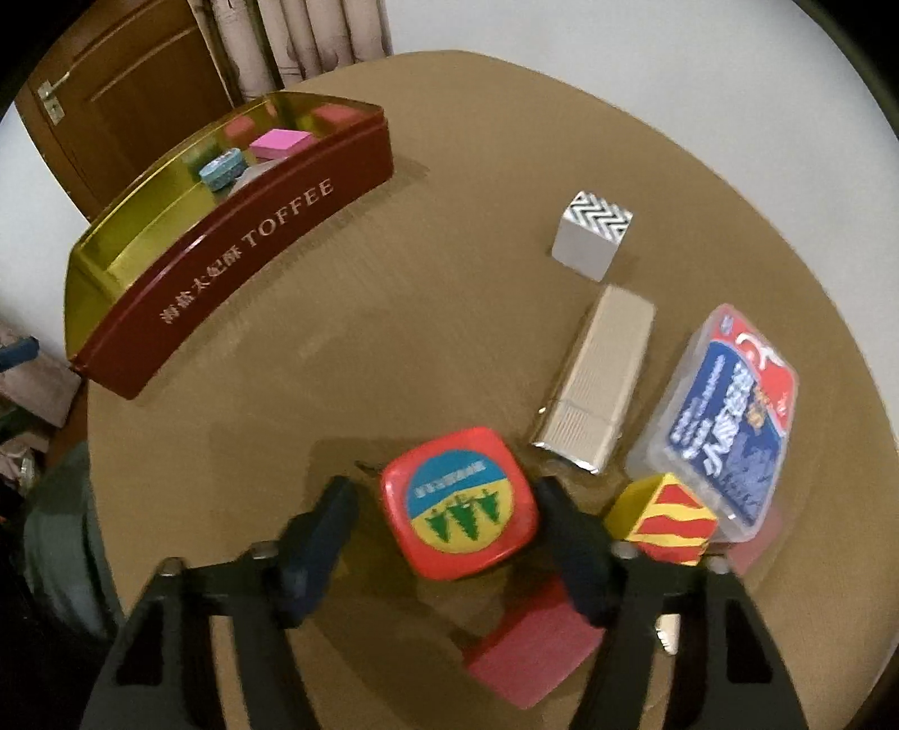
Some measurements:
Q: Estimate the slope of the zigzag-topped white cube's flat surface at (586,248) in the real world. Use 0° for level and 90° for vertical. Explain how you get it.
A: Normal (right, down, forward): [-0.52, 0.78, -0.35]
Up: [-0.02, -0.43, -0.90]
Result: 90°
